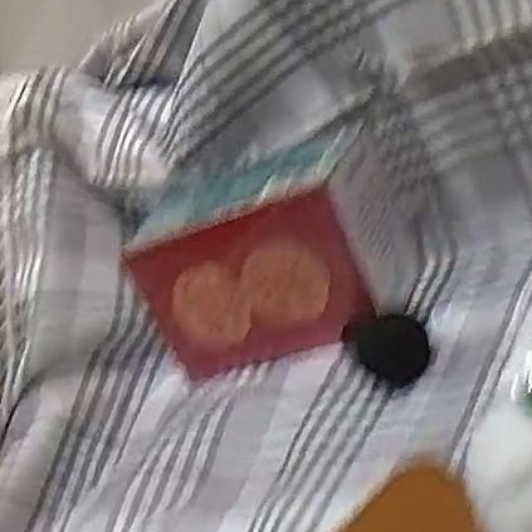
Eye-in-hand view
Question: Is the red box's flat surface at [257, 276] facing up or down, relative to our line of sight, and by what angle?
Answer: down by 35 degrees

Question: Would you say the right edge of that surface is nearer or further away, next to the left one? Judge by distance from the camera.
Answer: nearer

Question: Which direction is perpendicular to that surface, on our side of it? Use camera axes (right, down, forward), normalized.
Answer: (-0.38, 0.53, -0.76)

